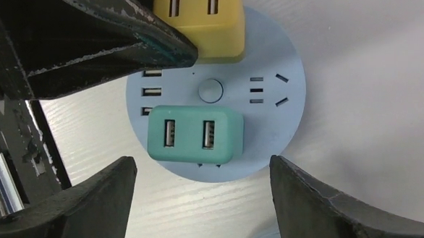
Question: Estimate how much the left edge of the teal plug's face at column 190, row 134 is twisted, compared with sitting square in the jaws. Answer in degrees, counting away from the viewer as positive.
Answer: 13

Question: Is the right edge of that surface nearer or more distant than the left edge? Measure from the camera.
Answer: Nearer

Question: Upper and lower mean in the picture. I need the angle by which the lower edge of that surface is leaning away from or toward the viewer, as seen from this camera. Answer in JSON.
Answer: {"direction": "toward", "degrees": 2}

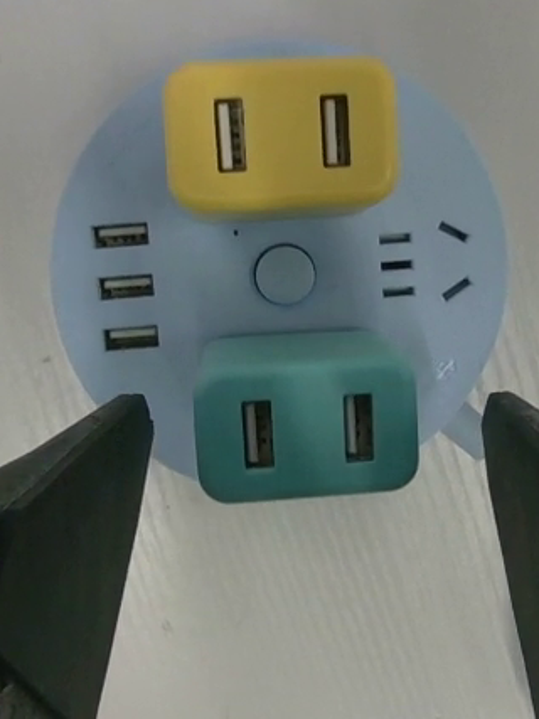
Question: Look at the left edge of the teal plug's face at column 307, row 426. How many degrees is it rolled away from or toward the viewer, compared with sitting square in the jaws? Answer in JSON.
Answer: {"direction": "toward", "degrees": 4}

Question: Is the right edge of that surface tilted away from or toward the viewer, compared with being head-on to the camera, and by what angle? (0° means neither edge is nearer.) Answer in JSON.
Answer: {"direction": "away", "degrees": 3}

